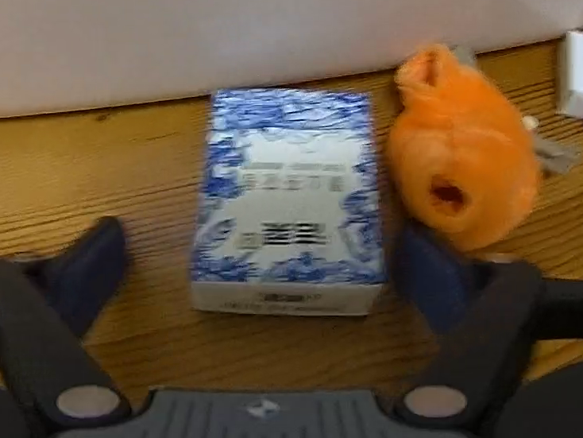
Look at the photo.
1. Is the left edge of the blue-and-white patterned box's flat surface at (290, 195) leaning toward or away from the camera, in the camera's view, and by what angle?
Toward the camera by 1 deg.
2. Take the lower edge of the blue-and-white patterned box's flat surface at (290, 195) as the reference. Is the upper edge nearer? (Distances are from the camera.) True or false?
False.
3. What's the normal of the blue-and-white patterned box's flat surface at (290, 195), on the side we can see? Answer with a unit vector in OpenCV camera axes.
[0.02, -0.49, -0.87]
